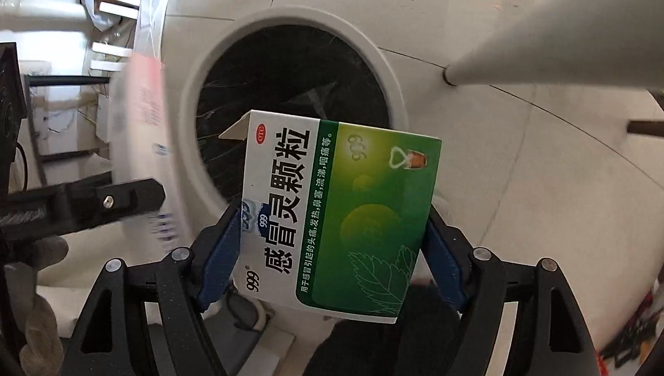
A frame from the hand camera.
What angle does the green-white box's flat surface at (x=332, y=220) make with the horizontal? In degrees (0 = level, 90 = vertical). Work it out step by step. Normal (right, down, forward): x=-0.17, y=0.18, z=-0.97
Up: x=-0.22, y=0.28, z=-0.93
Result: 7 deg
